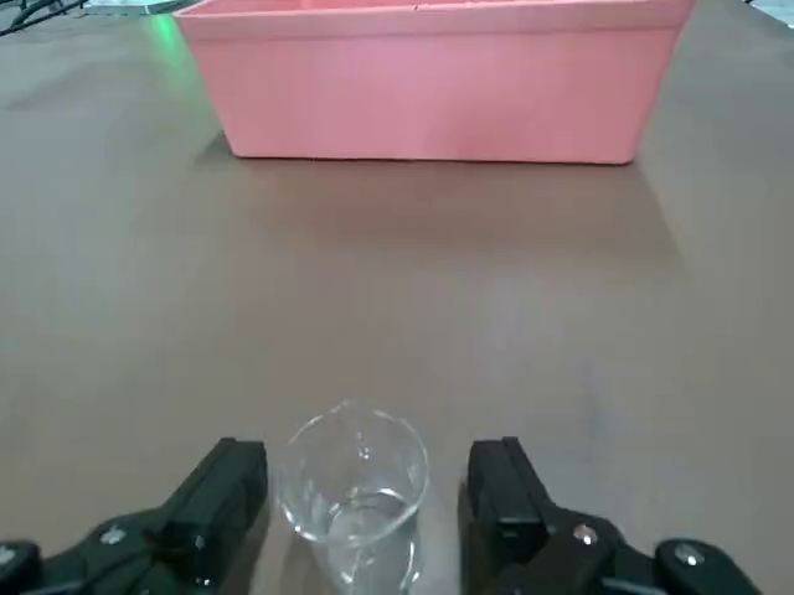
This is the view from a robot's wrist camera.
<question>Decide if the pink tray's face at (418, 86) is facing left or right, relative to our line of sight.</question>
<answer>left</answer>
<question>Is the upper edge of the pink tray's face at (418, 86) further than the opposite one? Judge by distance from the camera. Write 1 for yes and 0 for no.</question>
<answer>0</answer>
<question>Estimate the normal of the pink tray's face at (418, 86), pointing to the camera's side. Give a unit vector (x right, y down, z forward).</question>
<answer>(-0.17, 0.72, -0.67)</answer>
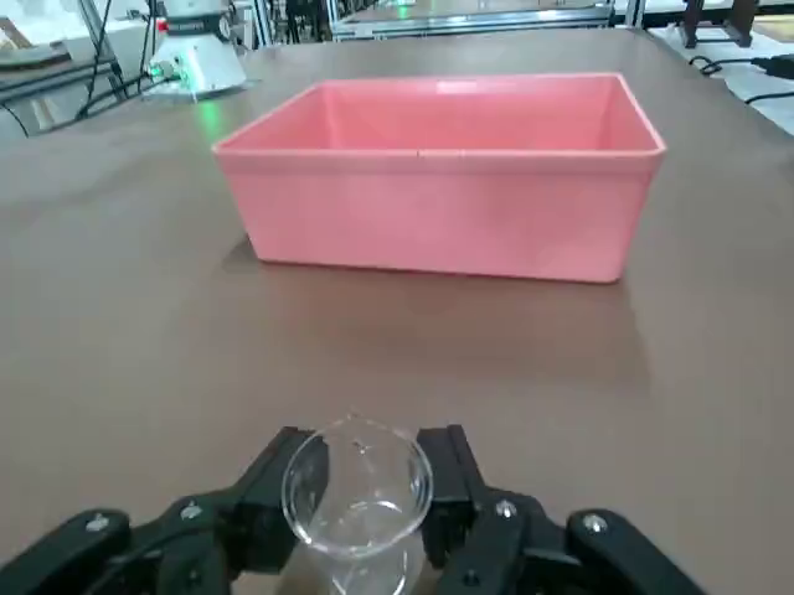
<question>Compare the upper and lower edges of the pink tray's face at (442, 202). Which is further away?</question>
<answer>the lower edge</answer>
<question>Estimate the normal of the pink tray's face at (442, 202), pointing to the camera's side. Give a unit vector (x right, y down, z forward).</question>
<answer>(-0.23, 0.64, -0.73)</answer>
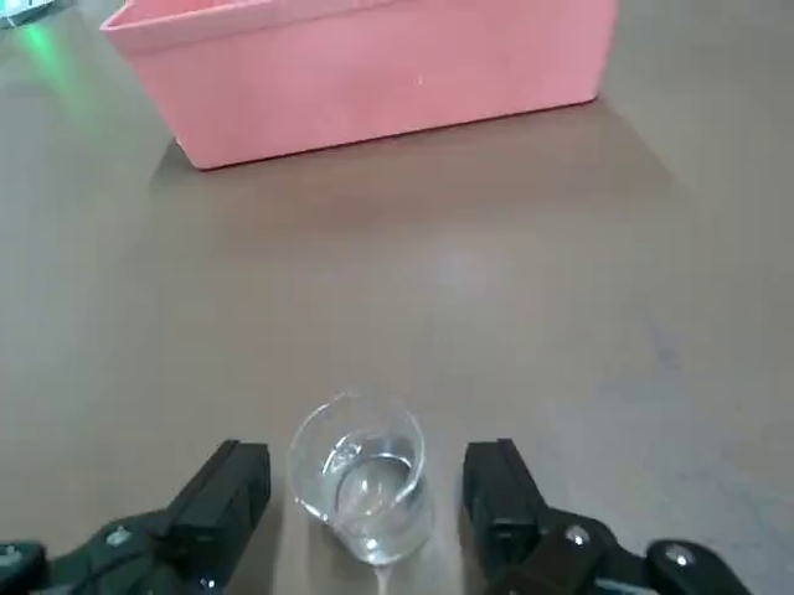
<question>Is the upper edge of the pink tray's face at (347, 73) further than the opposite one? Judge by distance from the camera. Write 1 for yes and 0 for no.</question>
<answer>0</answer>
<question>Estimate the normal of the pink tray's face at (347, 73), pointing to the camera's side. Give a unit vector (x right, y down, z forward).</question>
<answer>(0.08, 0.78, -0.62)</answer>
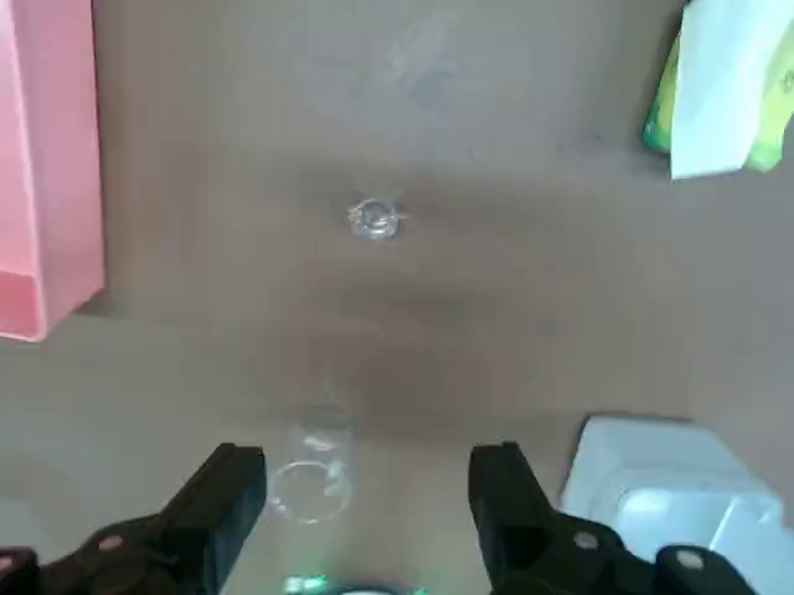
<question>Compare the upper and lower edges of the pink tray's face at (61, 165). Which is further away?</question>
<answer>the lower edge</answer>
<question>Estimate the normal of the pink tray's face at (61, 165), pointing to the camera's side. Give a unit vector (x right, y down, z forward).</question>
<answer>(0.98, 0.15, 0.12)</answer>
